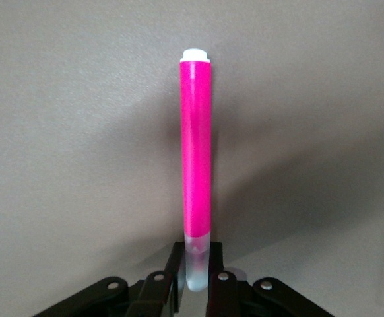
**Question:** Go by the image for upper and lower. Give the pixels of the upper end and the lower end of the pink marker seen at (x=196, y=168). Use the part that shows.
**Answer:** (x=193, y=49) and (x=199, y=290)

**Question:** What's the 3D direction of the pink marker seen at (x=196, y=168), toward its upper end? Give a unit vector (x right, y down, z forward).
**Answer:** x=-0.03, y=-0.97, z=-0.25

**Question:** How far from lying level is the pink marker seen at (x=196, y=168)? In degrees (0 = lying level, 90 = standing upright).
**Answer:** 2°

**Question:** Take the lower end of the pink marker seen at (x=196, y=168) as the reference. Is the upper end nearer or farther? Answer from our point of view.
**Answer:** nearer

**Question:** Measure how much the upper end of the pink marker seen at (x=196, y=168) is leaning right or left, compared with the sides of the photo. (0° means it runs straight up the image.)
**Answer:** 1° left

